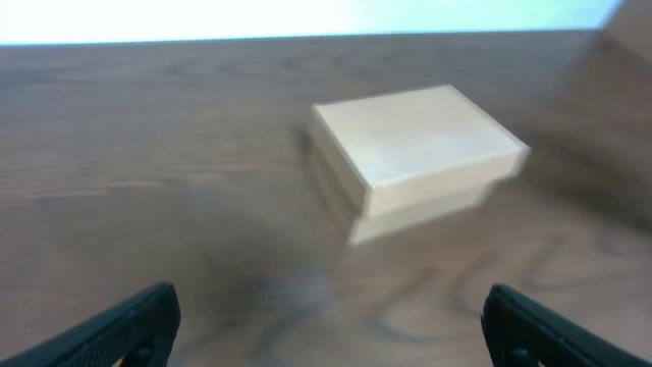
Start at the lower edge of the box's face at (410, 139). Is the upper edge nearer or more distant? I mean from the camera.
More distant.
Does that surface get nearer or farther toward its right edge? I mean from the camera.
Farther.
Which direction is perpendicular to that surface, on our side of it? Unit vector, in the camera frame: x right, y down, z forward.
[0.08, -0.70, -0.71]
